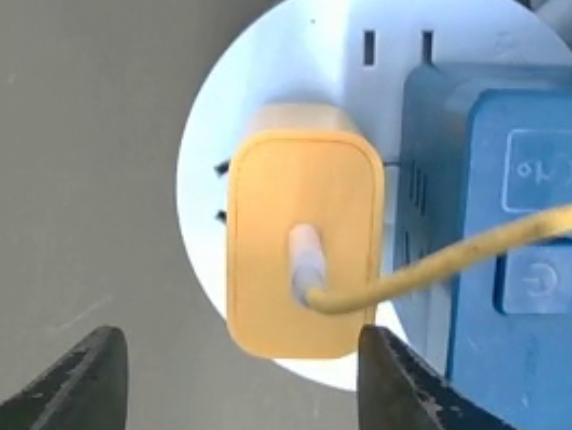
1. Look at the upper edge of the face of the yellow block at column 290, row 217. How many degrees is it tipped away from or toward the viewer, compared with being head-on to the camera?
toward by 6 degrees
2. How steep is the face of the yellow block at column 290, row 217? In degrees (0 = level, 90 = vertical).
9 degrees
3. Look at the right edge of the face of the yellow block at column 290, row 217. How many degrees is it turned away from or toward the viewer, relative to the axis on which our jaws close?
away by 1 degree
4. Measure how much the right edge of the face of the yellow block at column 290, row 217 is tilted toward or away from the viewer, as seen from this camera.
away by 4 degrees
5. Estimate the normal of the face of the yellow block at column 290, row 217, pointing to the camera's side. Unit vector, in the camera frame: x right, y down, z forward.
(0.06, 0.11, -0.99)
